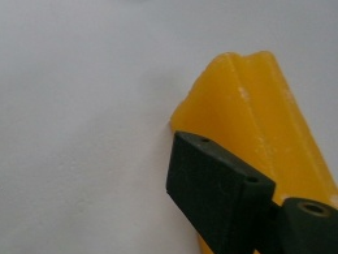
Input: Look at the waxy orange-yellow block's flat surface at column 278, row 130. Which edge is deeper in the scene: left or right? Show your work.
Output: Normal (right, down, forward): [0.25, -0.46, -0.85]
Result: the right edge
